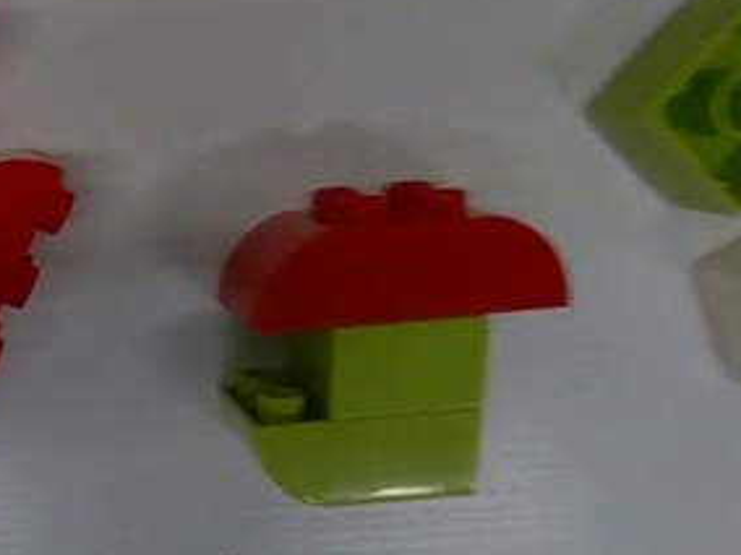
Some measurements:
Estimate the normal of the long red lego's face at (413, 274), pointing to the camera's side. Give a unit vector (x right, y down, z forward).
[0.35, 0.14, -0.93]

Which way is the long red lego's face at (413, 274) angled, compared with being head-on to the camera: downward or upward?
Down.

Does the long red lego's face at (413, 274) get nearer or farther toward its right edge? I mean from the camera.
Farther.

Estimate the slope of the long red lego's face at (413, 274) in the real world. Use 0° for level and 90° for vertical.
3°.

